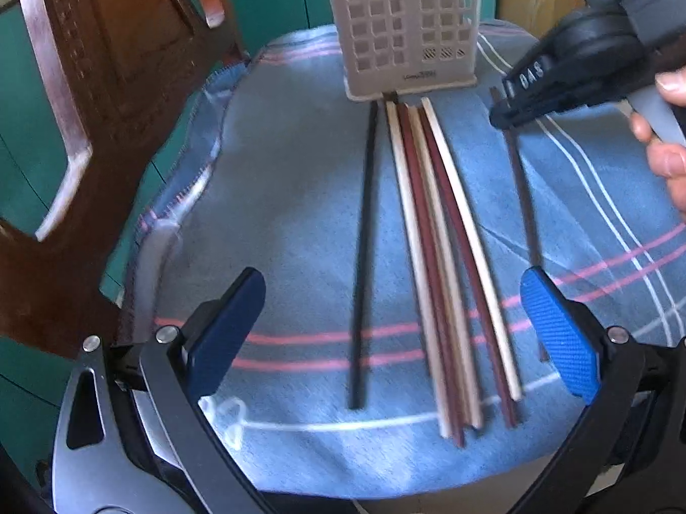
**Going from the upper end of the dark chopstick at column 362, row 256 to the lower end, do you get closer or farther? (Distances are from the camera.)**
Closer

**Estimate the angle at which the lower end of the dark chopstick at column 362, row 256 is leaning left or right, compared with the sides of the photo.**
Left by 4 deg

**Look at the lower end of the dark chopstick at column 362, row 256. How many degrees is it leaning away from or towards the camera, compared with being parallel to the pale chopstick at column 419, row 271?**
0 deg

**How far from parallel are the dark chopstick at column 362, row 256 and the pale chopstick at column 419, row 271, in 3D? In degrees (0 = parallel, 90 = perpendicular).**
5 deg

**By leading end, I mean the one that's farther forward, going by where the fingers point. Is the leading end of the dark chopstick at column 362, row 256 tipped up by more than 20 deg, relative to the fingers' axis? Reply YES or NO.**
YES

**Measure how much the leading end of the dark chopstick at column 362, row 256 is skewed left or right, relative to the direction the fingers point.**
0 deg

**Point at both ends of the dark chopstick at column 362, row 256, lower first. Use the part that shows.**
column 353, row 409 and column 374, row 101

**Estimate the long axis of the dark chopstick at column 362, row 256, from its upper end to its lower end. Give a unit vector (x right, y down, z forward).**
(-0.10, 0.85, -0.53)

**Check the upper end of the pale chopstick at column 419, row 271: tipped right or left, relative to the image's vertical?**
Left

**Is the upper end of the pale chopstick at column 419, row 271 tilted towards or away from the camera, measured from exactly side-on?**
Away from the camera

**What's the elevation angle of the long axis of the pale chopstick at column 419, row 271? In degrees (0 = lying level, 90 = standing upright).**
0 deg

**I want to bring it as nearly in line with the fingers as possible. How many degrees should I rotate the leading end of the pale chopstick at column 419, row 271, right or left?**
Turn it right by 6 deg

